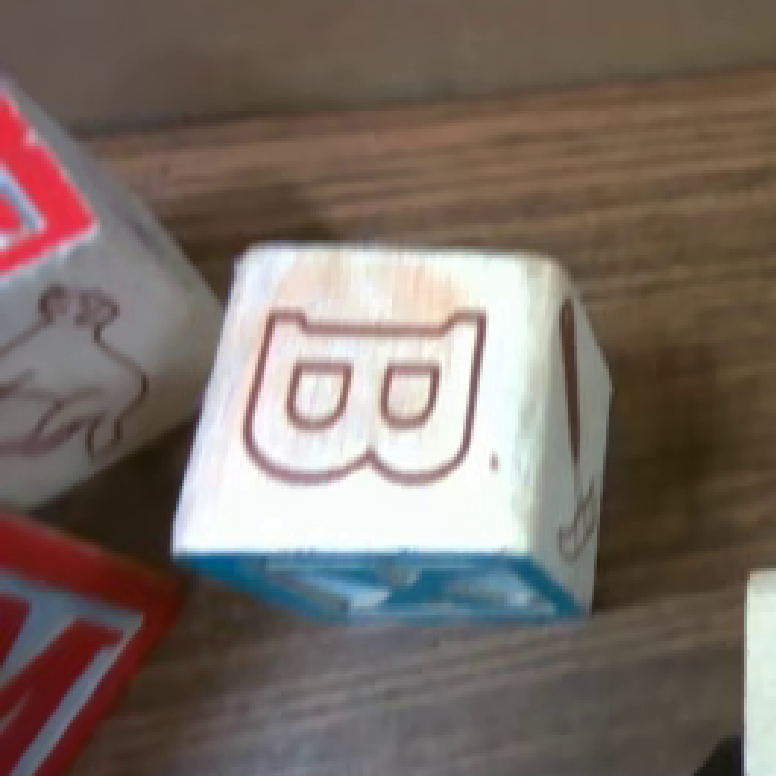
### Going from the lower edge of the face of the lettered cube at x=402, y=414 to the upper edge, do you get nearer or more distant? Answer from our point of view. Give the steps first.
Normal (right, down, forward): (-0.28, -0.41, -0.87)
Result: More distant.

